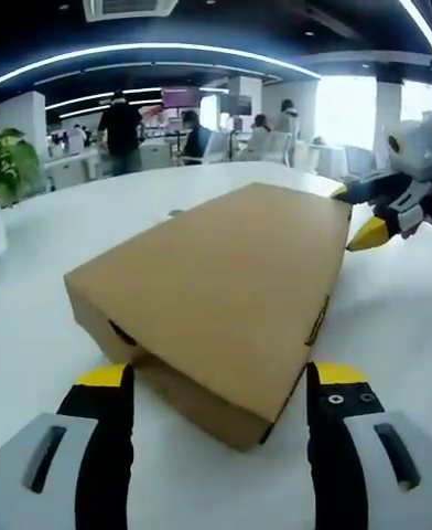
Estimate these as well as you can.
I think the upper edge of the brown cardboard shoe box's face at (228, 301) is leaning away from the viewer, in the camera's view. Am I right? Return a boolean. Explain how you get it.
Normal (right, down, forward): x=0.00, y=-0.82, z=-0.57
Result: true
